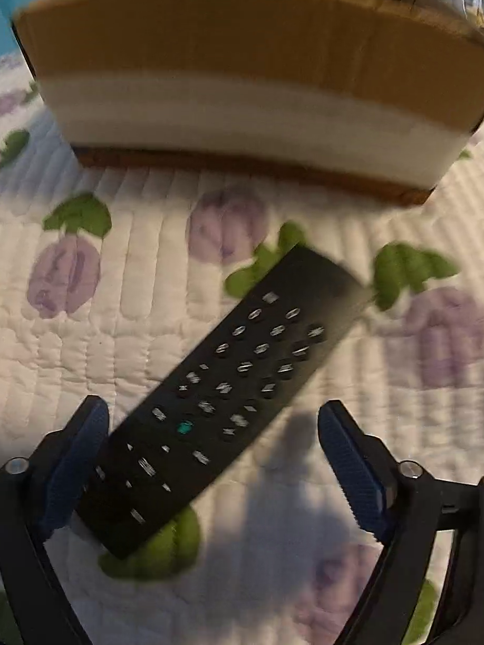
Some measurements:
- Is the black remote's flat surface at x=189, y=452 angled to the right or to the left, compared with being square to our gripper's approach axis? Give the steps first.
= Normal (right, down, forward): x=-0.10, y=-0.35, z=-0.93
Fingers: x=-0.08, y=-0.28, z=0.96
Result: Left.
